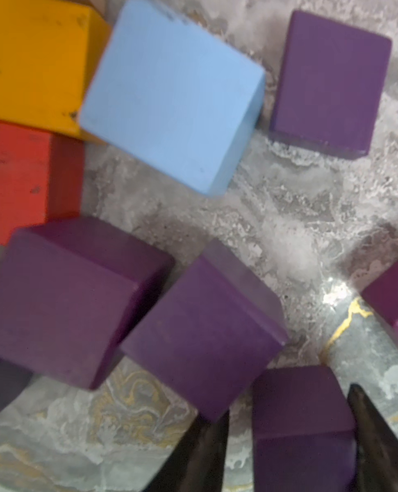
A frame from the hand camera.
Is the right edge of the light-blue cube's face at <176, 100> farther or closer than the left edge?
closer
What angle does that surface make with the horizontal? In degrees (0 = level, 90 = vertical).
1°
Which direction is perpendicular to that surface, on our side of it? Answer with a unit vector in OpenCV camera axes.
(-0.20, 0.17, -0.97)
